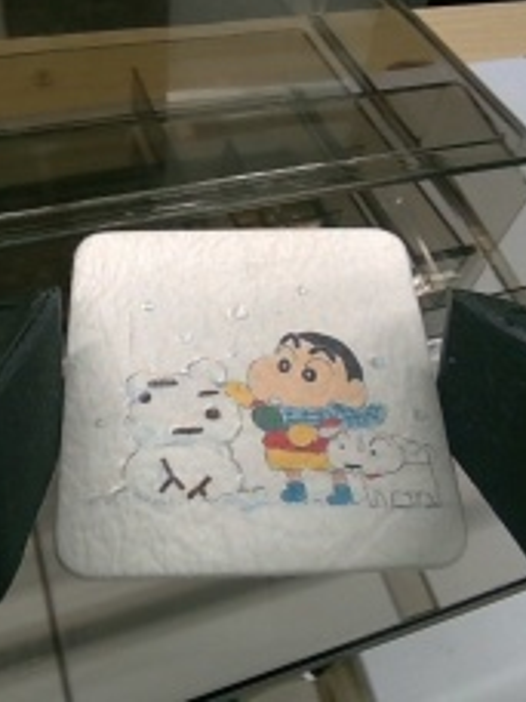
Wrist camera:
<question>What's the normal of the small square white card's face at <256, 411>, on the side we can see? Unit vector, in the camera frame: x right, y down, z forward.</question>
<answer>(0.09, -0.39, -0.92)</answer>
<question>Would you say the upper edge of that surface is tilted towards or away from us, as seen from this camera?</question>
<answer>away from us</answer>
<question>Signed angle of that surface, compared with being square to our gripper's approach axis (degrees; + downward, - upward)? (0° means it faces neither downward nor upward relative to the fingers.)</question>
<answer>-42</answer>
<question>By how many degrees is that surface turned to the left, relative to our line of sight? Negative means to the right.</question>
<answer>-5</answer>
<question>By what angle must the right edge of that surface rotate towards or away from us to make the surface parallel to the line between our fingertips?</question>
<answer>turn it 1 degree towards us</answer>
